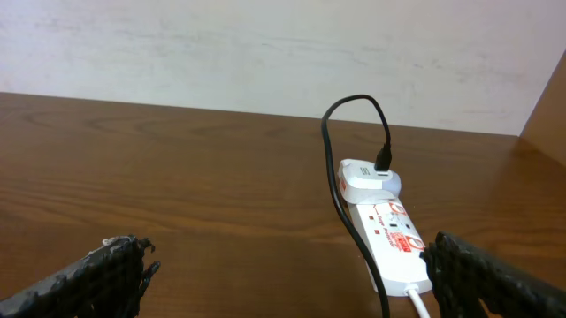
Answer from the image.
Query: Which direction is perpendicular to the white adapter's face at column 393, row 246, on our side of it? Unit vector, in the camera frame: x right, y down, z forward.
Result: [0.07, -0.83, -0.55]
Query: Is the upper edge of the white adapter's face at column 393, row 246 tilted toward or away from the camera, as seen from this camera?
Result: Away.
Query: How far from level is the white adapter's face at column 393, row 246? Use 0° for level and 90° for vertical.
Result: 3°.
